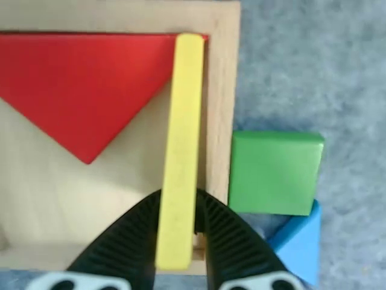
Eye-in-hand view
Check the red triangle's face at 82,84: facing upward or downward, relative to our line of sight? Downward
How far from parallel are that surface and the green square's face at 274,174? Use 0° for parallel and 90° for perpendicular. 3°
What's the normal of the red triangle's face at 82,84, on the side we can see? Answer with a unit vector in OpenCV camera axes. (-0.05, 0.37, -0.93)
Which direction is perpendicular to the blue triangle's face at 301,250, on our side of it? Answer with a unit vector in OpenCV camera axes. (-0.01, 0.32, -0.95)
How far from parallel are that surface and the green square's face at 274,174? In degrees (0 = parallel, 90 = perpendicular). 6°
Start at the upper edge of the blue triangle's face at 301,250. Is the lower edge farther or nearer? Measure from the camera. Farther
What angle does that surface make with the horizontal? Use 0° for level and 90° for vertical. 4°
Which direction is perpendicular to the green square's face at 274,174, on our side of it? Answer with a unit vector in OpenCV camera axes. (-0.09, 0.39, -0.91)
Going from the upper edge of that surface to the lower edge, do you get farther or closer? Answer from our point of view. Farther
